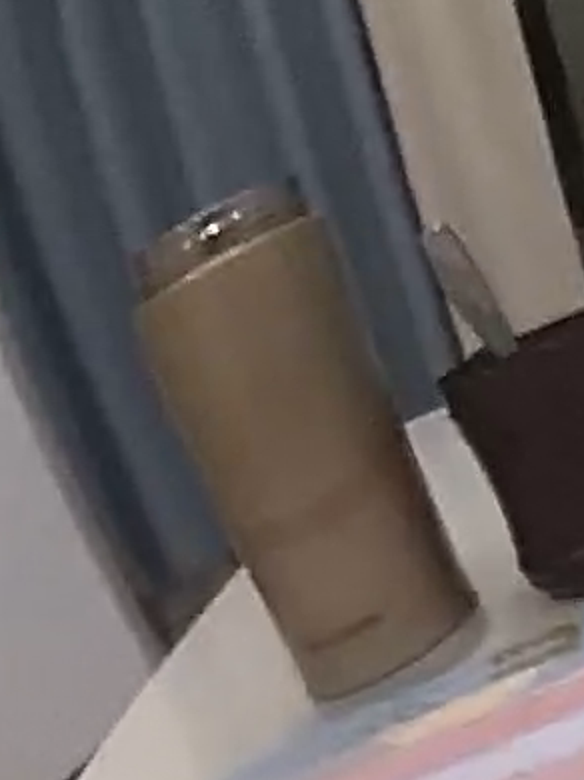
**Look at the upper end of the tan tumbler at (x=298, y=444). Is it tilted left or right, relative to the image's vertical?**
left

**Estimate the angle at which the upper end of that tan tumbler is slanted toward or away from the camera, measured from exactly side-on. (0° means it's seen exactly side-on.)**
toward the camera by 6°

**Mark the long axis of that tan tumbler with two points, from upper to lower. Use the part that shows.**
(x=207, y=208) and (x=406, y=680)

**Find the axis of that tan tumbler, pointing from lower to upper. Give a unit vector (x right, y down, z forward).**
[-0.43, -0.90, -0.06]

